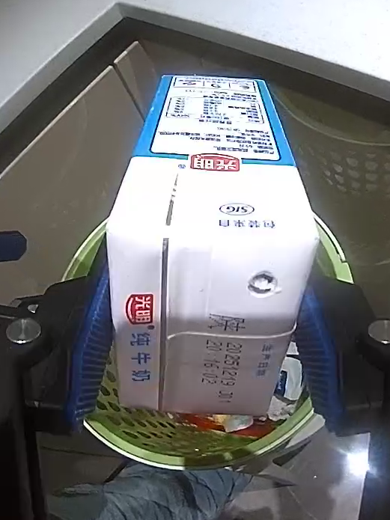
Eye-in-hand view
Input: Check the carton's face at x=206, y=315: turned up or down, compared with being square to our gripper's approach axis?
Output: Down
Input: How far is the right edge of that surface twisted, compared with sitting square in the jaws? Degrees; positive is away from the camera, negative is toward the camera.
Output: -2
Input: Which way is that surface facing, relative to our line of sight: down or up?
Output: Down
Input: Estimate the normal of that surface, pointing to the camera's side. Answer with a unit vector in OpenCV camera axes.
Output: (-0.04, 0.63, -0.78)
